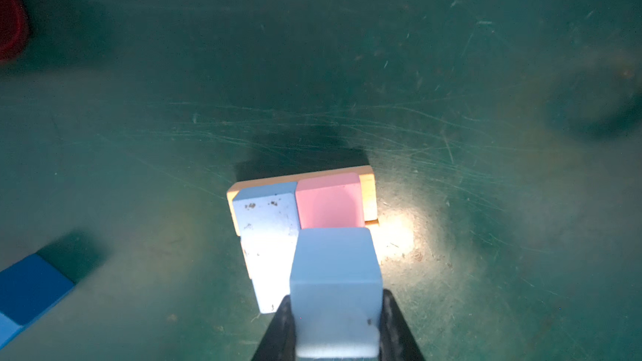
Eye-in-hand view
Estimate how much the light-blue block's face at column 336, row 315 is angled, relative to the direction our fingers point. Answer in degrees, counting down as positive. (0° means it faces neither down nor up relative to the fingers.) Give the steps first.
Normal (right, down, forward): x=-0.05, y=0.28, z=-0.96
Fingers: x=0.03, y=-0.52, z=0.85
Result: -15
